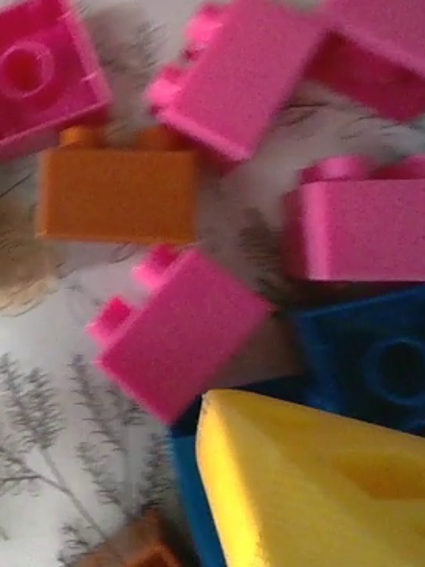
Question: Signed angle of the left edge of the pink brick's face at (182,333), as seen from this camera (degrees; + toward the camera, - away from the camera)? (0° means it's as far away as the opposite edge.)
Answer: 4

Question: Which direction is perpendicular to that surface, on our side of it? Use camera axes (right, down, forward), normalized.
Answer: x=0.12, y=0.04, z=-0.99

